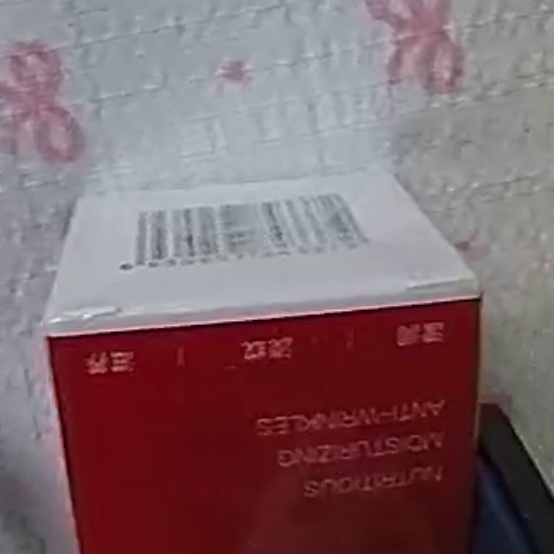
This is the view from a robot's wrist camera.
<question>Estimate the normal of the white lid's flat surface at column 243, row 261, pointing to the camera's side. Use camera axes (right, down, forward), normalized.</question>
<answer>x=-0.04, y=-0.93, z=-0.35</answer>
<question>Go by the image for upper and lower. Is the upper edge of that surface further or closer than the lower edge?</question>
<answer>Further</answer>
